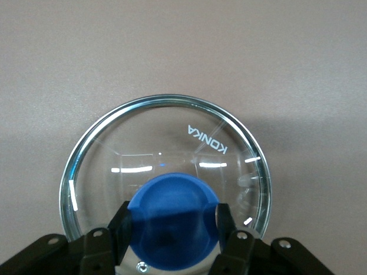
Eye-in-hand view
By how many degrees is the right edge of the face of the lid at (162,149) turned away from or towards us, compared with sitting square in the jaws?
away by 4°
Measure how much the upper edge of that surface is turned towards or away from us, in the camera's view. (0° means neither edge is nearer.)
towards by 5°
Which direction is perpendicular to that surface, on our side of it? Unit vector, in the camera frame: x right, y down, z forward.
x=0.03, y=0.03, z=-1.00
